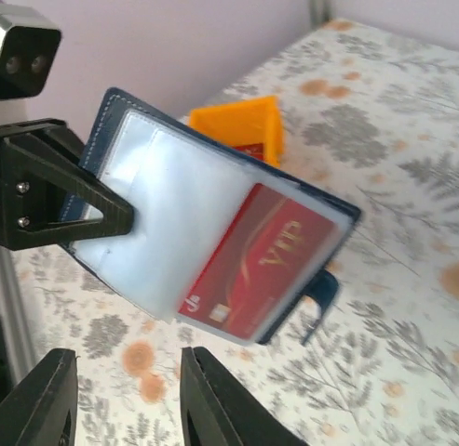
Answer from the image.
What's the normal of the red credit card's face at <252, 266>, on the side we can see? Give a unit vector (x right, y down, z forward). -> x=0.22, y=0.33, z=-0.92
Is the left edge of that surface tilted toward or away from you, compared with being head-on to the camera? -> Toward
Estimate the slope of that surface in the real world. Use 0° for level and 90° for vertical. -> 62°
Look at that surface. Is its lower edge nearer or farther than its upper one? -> Farther
